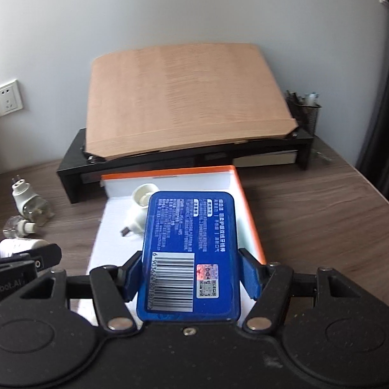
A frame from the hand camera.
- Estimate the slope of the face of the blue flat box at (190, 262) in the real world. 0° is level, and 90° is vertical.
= 14 deg
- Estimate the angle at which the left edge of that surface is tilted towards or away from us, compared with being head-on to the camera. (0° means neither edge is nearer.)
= 2 deg away
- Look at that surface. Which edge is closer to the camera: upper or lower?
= lower
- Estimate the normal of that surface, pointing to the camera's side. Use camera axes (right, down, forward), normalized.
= (-0.02, -0.59, -0.81)
